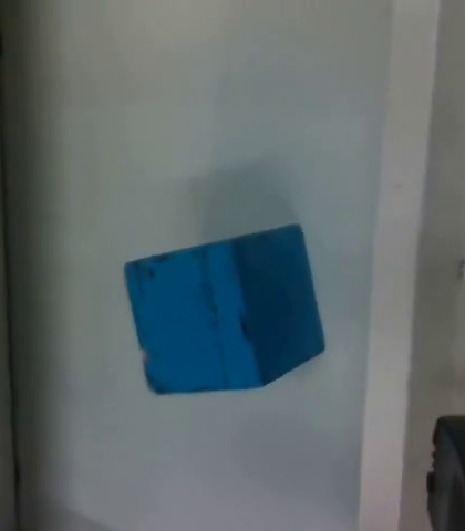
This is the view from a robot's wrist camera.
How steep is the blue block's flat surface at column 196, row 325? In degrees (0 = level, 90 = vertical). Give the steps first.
Normal (right, down, forward): [-0.57, 0.09, -0.82]
Up: [-0.58, 0.12, -0.81]
Result: 2°.
